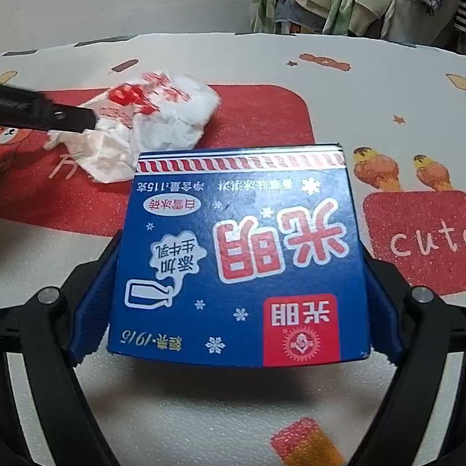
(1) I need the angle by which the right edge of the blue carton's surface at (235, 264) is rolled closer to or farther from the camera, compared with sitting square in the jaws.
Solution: 6 degrees closer
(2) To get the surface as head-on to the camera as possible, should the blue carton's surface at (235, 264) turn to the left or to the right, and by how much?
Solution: turn it 6 degrees right
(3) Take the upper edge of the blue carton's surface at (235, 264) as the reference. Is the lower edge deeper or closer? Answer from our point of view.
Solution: closer
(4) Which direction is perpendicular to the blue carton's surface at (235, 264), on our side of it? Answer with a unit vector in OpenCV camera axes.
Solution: (-0.11, -0.38, -0.92)
